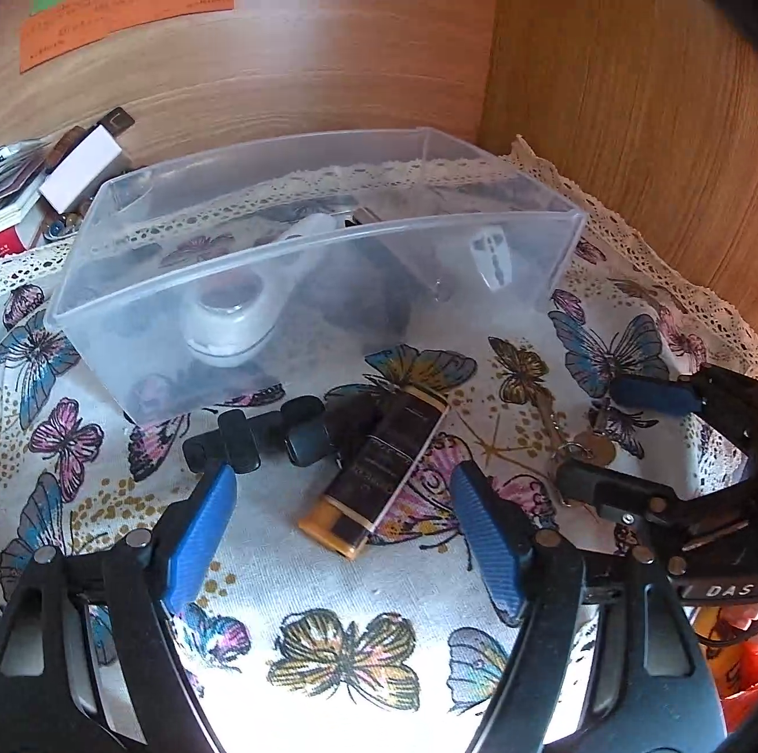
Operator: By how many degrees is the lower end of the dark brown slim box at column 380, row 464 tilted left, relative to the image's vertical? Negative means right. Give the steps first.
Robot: Ends: lower column 324, row 546; upper column 432, row 380
Result: 33
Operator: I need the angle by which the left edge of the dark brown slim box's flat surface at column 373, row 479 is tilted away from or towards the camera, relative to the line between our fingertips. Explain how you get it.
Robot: Normal (right, down, forward): x=0.14, y=-0.59, z=-0.80
Line between the fingertips: x=0.99, y=0.01, z=0.11
Result: 3° towards
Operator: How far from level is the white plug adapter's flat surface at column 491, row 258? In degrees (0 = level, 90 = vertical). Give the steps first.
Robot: Normal (right, down, forward): x=0.44, y=0.79, z=-0.43
Up: x=0.11, y=-0.61, z=-0.78
Result: 84°
